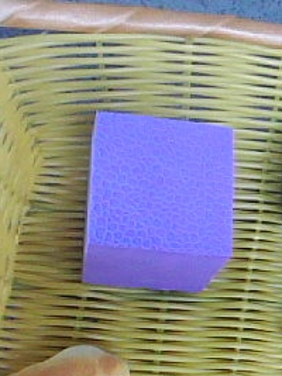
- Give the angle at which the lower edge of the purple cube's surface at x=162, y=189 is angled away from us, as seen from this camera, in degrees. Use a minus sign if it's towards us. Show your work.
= Normal (right, down, forward): x=0.11, y=-0.43, z=-0.90
Result: -25
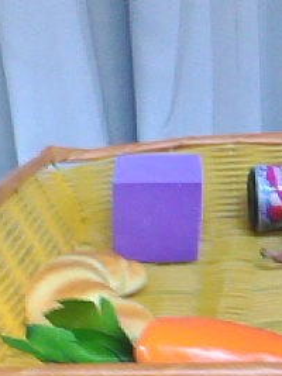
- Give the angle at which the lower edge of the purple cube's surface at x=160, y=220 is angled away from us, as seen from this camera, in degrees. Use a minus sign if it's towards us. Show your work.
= Normal (right, down, forward): x=-0.04, y=0.33, z=-0.94
Result: 22
